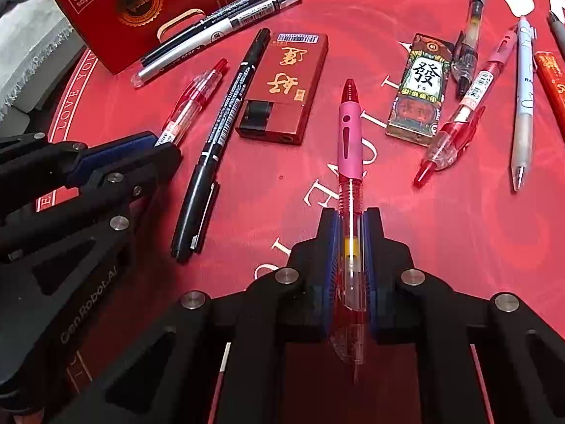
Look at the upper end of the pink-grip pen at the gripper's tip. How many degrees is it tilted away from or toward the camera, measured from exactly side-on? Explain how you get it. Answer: Ends: upper 350,78; lower 351,380
Axis, lower to upper (right, down, forward): [0.07, -0.98, 0.21]
Result: 12 degrees away from the camera
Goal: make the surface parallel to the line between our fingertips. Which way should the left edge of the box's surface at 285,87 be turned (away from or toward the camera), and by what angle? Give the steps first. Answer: Normal (right, down, forward): [-0.24, -0.23, -0.94]
Line between the fingertips: [0.97, 0.03, -0.22]
Result: turn it 2 degrees toward the camera
